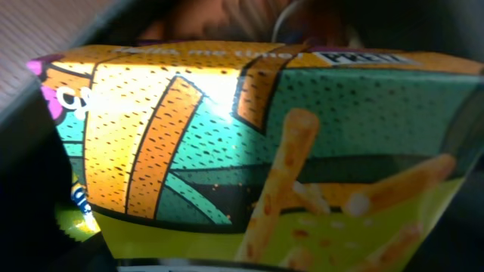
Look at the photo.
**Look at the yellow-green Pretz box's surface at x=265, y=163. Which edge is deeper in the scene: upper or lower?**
The lower edge

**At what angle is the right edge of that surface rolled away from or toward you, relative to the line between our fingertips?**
Toward me by 3 degrees

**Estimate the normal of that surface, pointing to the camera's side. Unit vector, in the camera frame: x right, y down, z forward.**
x=-0.06, y=0.39, z=-0.92

